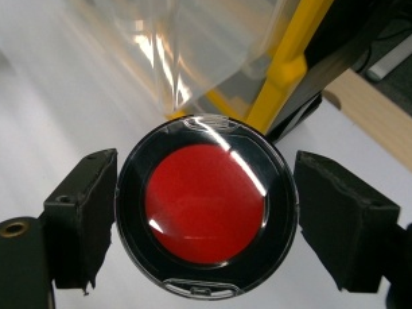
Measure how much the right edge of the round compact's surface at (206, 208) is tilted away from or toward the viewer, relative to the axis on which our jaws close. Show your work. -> Normal (right, down, forward): [0.08, -0.25, -0.96]
Line between the fingertips: [0.99, 0.00, 0.11]
Result: Toward the viewer by 2°
